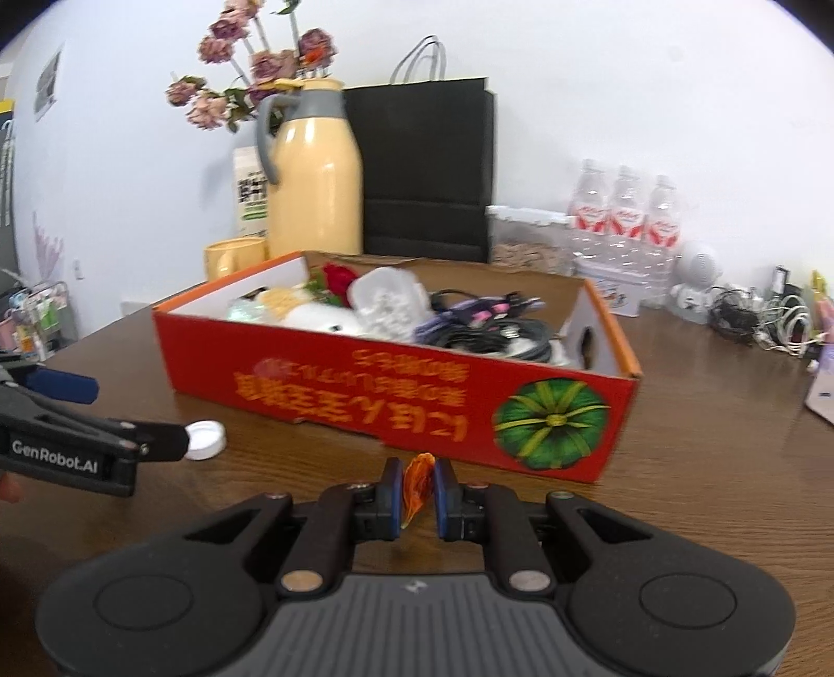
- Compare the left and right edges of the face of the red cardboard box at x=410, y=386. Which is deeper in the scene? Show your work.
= Normal (right, down, forward): x=-0.28, y=0.40, z=-0.87
Result: Left.
